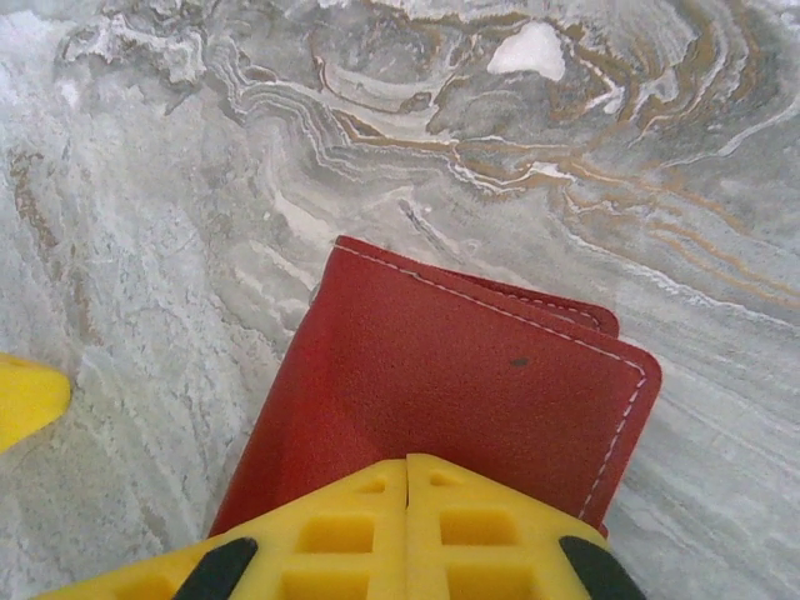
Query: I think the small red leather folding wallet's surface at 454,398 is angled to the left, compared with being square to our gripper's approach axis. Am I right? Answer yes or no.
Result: yes
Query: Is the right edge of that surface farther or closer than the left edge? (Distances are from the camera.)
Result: closer
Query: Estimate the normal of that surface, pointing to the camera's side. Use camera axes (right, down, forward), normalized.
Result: (-0.46, -0.09, -0.88)
